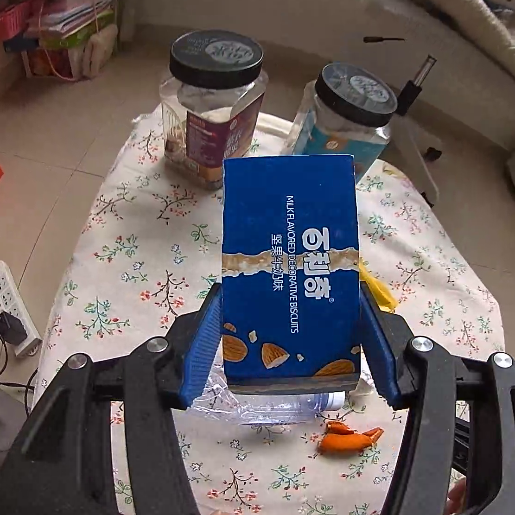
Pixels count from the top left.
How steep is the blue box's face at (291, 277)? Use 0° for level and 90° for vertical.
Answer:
28 degrees
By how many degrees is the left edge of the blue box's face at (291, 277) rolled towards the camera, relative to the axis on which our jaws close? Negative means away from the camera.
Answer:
-1
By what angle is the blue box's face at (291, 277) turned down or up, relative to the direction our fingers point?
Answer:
26 degrees up
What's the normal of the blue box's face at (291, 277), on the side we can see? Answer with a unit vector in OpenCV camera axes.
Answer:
(-0.12, -0.05, -0.99)
